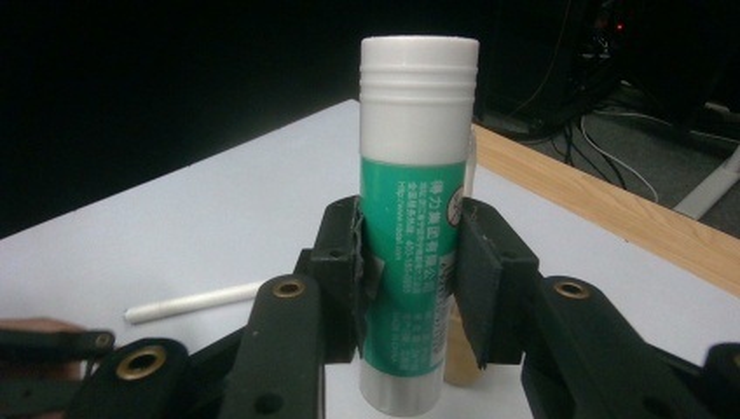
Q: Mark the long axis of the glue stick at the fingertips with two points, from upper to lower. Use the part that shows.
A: column 421, row 37 and column 406, row 415
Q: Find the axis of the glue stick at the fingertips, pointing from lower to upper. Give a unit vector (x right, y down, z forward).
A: x=0.00, y=-0.95, z=-0.31
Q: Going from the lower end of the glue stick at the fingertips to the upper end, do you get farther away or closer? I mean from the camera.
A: closer
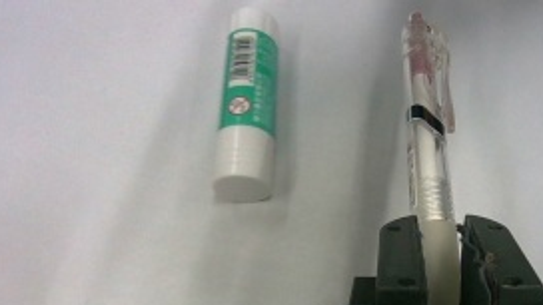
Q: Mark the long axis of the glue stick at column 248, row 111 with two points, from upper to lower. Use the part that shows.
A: column 258, row 9 and column 240, row 203
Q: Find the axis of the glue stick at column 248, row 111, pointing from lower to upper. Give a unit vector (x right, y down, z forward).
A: x=0.08, y=-0.85, z=0.52
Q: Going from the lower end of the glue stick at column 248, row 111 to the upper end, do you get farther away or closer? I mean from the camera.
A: farther away
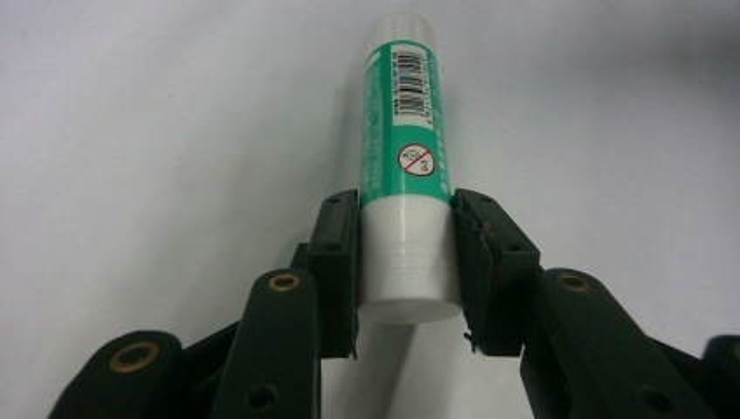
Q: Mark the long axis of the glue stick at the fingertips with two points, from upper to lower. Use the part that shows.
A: column 397, row 14 and column 412, row 323
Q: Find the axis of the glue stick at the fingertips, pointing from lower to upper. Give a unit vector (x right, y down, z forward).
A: x=0.00, y=-0.89, z=0.47
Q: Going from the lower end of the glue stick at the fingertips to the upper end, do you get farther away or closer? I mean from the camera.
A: farther away
